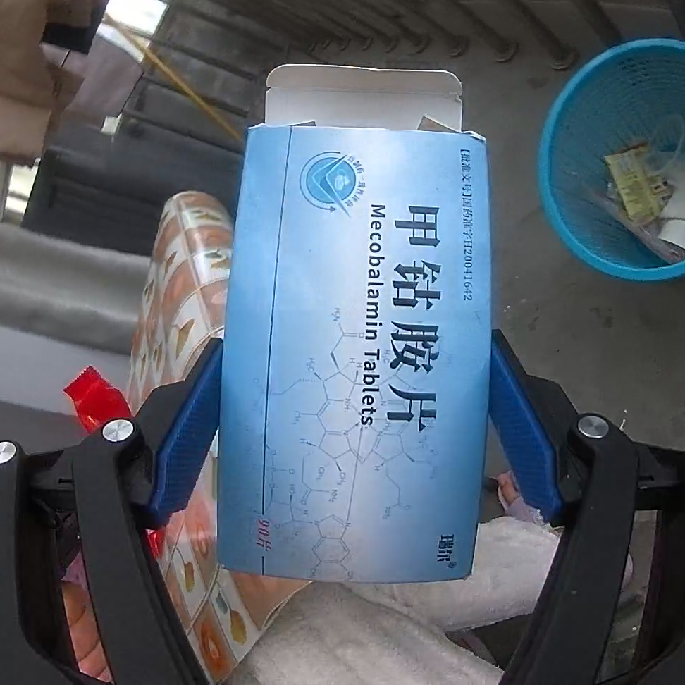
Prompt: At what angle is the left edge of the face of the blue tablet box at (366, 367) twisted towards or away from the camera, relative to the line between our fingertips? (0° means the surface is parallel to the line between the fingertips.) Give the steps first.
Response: Normal (right, down, forward): [-0.04, -0.01, -1.00]
Line between the fingertips: [1.00, 0.01, -0.02]
Result: Away from the camera by 1 deg

